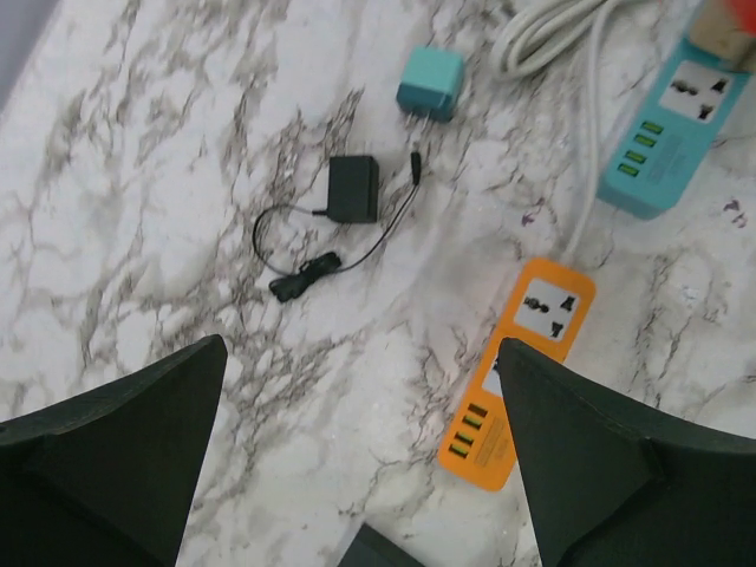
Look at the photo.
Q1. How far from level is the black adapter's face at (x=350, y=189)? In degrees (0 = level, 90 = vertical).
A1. 1°

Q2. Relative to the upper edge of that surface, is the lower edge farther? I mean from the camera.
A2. nope

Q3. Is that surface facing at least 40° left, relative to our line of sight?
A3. nope

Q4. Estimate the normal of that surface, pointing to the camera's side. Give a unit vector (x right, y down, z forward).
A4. (-0.23, -0.07, -0.97)

